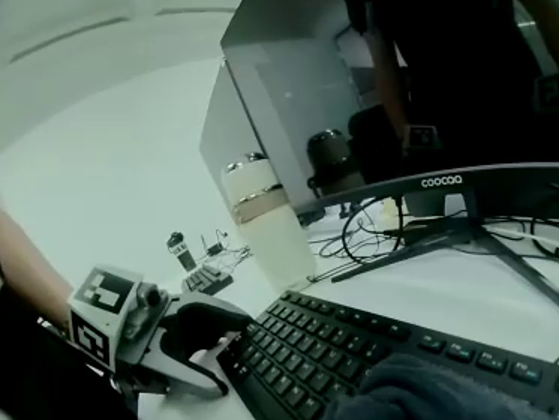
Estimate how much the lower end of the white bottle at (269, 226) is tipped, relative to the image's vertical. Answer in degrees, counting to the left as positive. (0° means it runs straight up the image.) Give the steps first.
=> Ends: lower (299, 287); upper (238, 158)
Result: -25
